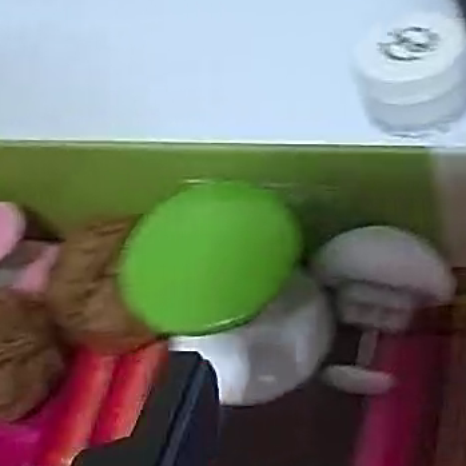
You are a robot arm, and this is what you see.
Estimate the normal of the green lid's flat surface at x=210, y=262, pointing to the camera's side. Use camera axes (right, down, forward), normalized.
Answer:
x=-0.30, y=-0.57, z=-0.77
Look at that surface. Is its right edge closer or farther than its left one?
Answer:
closer
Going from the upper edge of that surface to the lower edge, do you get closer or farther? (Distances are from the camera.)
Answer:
closer
